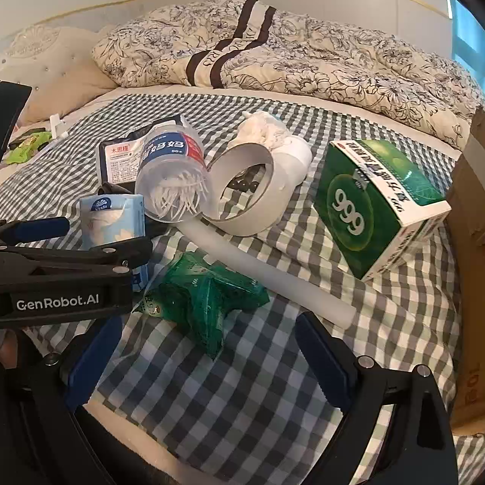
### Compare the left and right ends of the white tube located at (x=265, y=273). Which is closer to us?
The right end

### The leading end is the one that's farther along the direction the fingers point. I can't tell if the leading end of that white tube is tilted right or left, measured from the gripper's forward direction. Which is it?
Left

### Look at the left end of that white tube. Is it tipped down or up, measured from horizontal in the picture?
Up

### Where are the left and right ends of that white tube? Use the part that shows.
(x=176, y=224) and (x=352, y=322)

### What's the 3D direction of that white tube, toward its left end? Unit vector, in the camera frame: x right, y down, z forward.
(-0.82, -0.42, 0.40)

